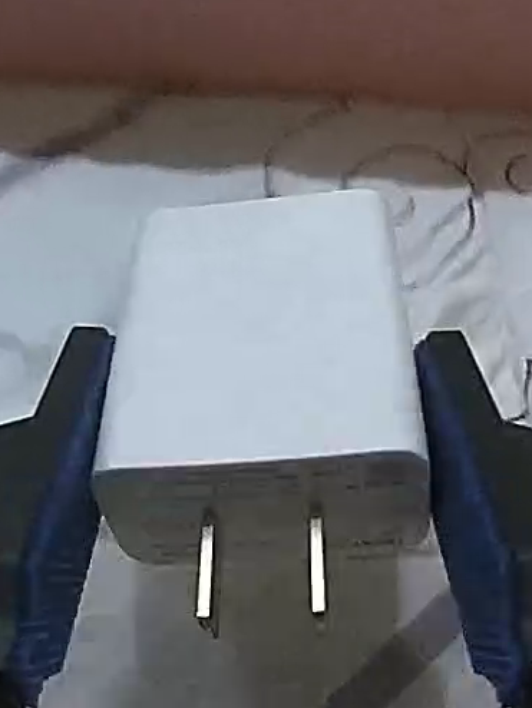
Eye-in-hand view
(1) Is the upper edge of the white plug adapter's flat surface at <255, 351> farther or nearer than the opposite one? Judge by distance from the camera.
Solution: farther
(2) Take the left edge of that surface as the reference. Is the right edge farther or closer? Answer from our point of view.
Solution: closer
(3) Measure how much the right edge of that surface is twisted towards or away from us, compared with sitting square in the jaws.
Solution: 7° towards us
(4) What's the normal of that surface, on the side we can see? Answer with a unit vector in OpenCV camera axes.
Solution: (-0.12, -0.68, -0.73)
